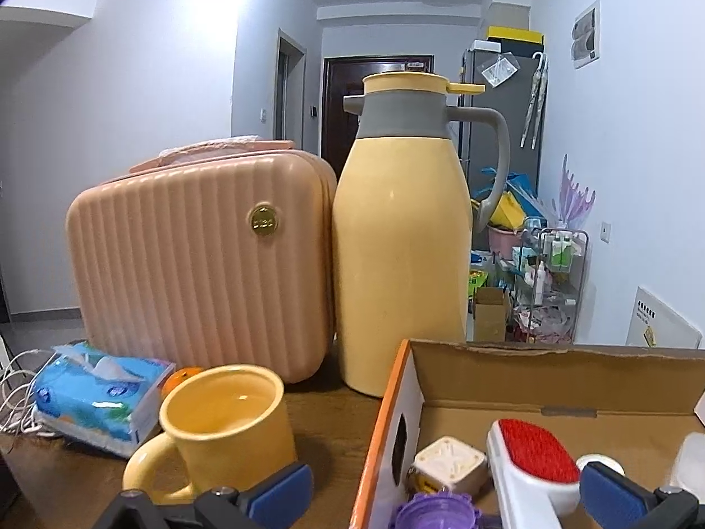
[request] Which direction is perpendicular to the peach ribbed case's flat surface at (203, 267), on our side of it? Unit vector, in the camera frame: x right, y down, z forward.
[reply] (-0.10, 0.25, -0.96)
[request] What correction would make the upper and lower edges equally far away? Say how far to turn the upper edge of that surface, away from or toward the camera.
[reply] Turn it away from the camera by 16°
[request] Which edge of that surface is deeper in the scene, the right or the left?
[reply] Left
